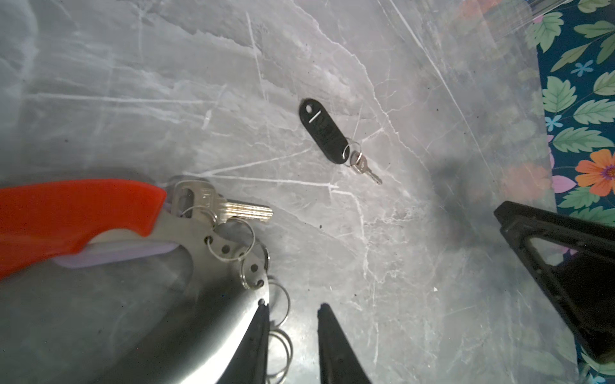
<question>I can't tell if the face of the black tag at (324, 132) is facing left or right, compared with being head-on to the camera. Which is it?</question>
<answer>right</answer>
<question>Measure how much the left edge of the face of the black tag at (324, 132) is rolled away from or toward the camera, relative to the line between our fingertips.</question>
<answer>27 degrees toward</answer>
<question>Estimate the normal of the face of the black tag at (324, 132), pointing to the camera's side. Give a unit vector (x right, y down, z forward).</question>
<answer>[0.51, -0.14, -0.85]</answer>
